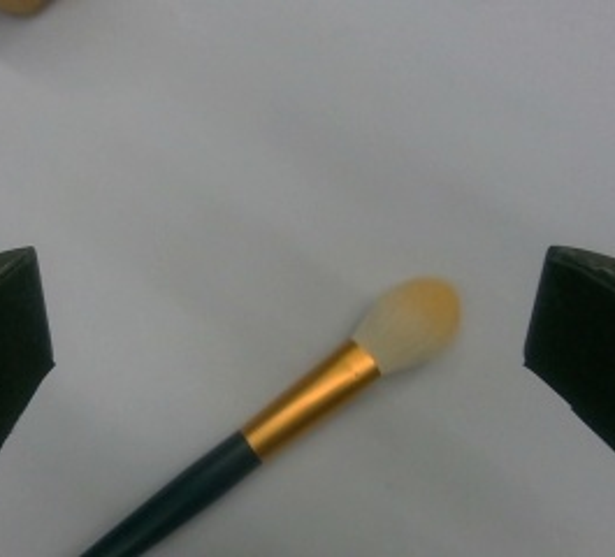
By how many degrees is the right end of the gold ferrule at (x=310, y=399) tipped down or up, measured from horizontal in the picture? up by 37 degrees
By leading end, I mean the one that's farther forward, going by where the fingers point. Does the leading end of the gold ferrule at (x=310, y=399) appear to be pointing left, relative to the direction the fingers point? no
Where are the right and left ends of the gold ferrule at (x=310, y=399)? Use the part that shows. (x=369, y=354) and (x=250, y=445)
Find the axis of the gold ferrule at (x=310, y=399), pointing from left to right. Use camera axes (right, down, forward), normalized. (0.79, -0.57, 0.24)
